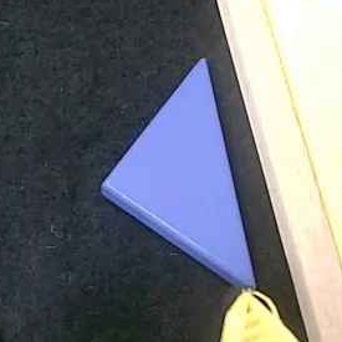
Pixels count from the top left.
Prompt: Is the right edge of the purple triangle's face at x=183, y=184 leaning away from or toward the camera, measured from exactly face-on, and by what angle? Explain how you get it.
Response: Normal (right, down, forward): (0.09, -0.37, -0.92)
Result: away by 7°

